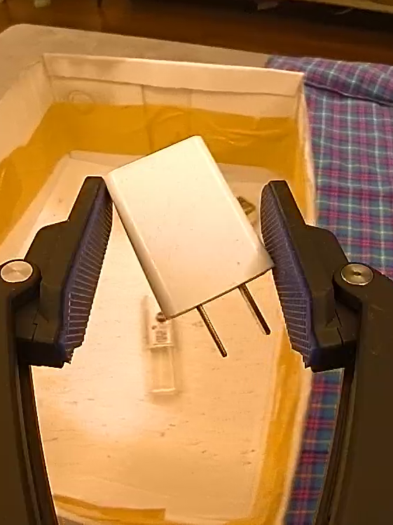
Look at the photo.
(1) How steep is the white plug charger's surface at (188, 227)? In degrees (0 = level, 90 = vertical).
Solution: 24 degrees
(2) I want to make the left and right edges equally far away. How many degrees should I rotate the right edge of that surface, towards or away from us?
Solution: Turn it away from us by 1 degree
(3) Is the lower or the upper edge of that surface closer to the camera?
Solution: The lower edge
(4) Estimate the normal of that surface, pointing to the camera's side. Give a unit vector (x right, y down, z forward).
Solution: x=0.00, y=-0.16, z=-0.99
